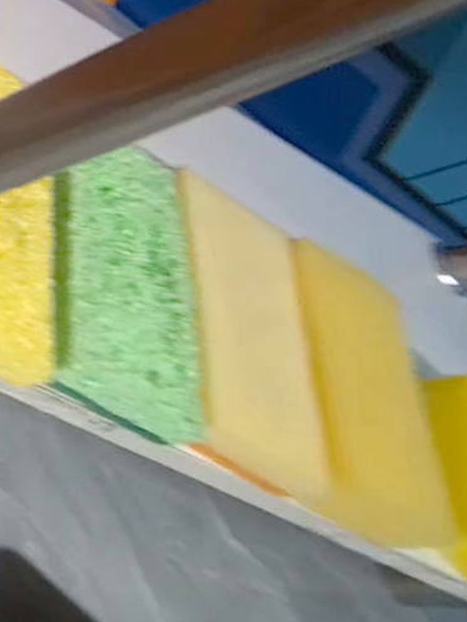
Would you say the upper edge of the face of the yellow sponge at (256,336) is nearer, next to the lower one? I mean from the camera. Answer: nope
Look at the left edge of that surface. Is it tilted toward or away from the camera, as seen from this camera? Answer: toward
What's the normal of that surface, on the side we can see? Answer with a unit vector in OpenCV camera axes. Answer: x=0.84, y=-0.28, z=-0.46
